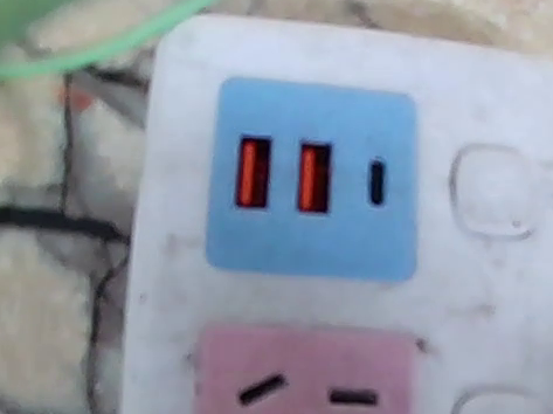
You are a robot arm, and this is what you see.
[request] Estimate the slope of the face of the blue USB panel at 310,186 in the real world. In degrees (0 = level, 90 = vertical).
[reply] 1°
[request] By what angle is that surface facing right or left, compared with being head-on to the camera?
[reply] right by 7°
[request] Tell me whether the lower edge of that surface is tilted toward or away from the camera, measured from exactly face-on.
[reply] toward
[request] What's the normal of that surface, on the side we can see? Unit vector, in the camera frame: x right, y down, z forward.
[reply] (0.07, -0.29, -0.95)
